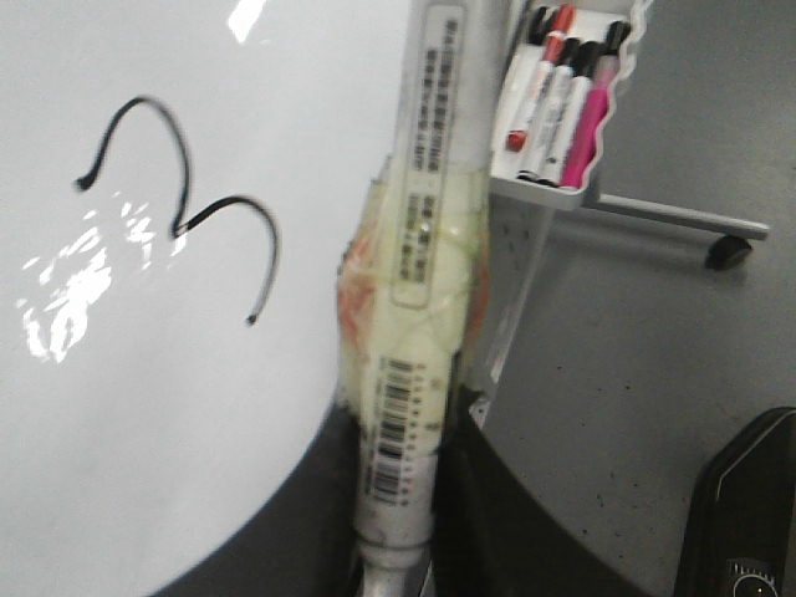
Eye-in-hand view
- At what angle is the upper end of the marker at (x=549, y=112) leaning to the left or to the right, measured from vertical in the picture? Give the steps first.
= Ends: upper (x=574, y=38); lower (x=525, y=180)
Result: to the right by 19 degrees
